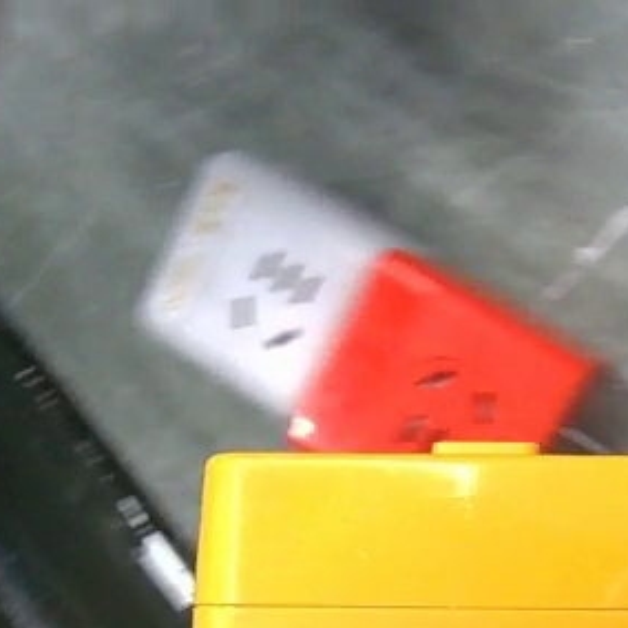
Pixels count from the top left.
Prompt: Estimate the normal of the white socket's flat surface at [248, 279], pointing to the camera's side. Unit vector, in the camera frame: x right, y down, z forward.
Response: (-0.42, -0.06, -0.91)

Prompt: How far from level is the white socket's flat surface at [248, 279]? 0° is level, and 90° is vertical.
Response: 6°

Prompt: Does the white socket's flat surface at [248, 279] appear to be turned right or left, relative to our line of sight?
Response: left

